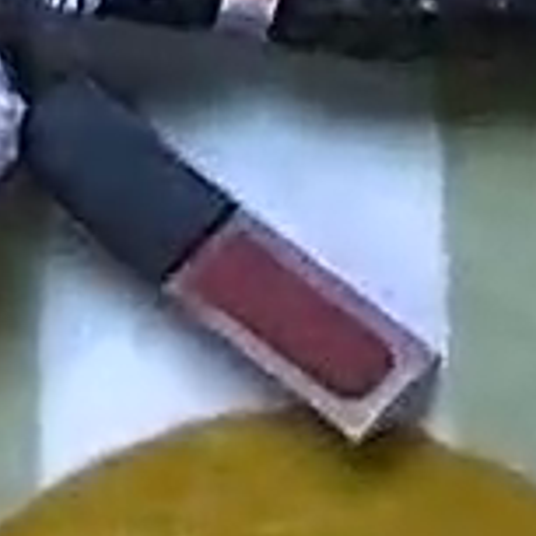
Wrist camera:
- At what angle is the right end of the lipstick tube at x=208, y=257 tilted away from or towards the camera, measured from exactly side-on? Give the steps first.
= Ends: right x=417, y=416; left x=6, y=88
Axis, left to right (right, down, forward): x=0.76, y=0.65, z=-0.06
Result: towards by 5 degrees
